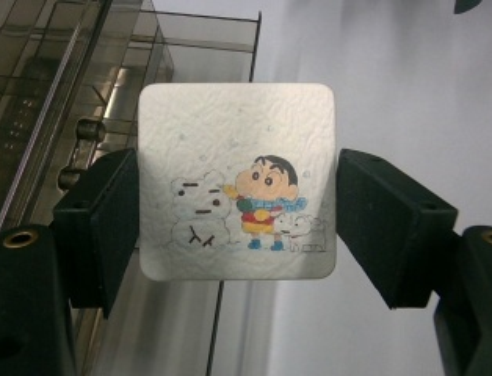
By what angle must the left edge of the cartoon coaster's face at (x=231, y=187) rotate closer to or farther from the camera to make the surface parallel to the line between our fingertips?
turn it closer to the camera by 1°

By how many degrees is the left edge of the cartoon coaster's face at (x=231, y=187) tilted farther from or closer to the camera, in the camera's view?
closer to the camera by 2°

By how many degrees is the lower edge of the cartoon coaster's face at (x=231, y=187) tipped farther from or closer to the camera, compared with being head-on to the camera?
closer to the camera by 2°

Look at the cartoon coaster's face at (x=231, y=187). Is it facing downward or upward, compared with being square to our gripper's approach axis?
upward

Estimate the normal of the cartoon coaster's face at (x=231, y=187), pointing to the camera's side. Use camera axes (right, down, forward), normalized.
[0.07, -0.03, -1.00]

